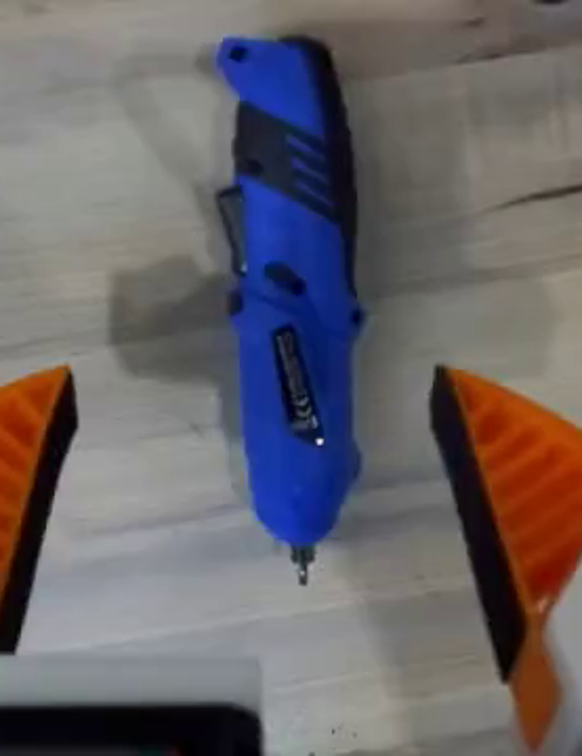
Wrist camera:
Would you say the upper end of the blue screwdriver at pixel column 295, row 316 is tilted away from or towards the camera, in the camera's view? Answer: Towards.
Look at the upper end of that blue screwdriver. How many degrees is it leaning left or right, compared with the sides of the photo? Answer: Left by 2°.
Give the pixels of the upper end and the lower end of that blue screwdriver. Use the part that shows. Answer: column 286, row 35 and column 304, row 584
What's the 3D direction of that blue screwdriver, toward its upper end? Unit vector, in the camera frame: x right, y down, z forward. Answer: [-0.03, -0.98, -0.20]
